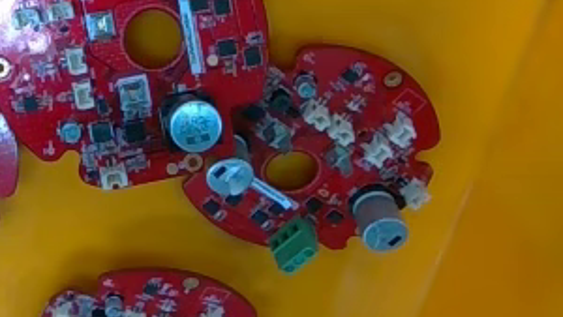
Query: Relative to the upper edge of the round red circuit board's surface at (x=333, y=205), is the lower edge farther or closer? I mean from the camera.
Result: farther
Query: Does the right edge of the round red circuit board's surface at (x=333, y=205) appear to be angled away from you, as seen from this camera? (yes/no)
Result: yes
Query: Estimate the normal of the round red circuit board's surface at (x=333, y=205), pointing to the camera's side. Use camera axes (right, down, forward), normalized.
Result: x=0.16, y=0.64, z=-0.75
